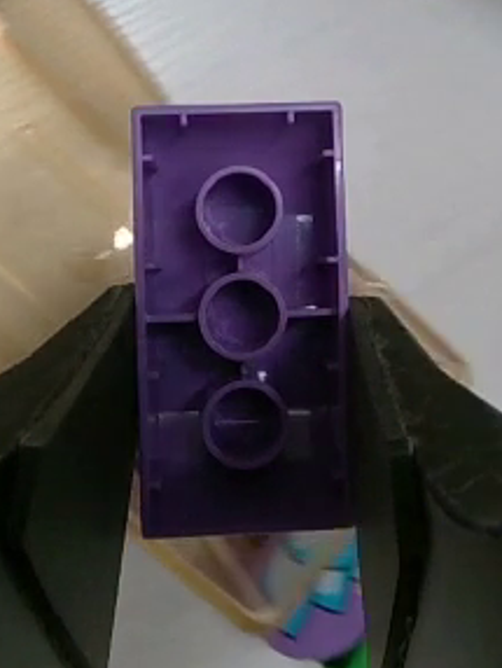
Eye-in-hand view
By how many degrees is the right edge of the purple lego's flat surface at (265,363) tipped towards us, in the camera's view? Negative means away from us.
-3
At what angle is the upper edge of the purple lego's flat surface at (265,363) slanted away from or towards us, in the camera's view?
4 degrees towards
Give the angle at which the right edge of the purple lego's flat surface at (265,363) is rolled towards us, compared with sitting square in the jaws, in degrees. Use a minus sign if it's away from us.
-5
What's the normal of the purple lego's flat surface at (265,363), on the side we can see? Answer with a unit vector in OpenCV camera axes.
x=0.04, y=0.04, z=-1.00
